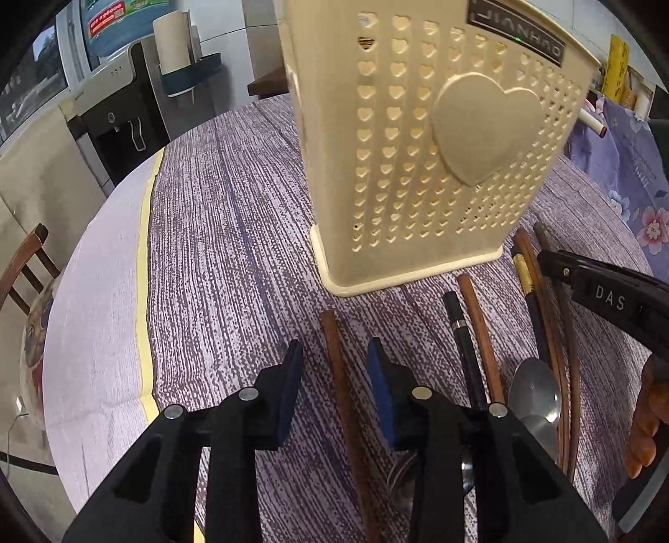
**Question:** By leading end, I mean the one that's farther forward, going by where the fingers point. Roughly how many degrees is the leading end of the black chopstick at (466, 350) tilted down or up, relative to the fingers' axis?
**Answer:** 43 degrees up

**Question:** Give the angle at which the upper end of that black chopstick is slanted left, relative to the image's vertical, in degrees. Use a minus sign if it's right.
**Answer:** 15

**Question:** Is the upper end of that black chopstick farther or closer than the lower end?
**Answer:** Farther

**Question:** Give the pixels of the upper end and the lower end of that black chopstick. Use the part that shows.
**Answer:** (448, 291) and (479, 409)

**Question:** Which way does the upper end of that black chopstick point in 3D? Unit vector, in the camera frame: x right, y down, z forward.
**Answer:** (-0.10, -0.83, 0.55)

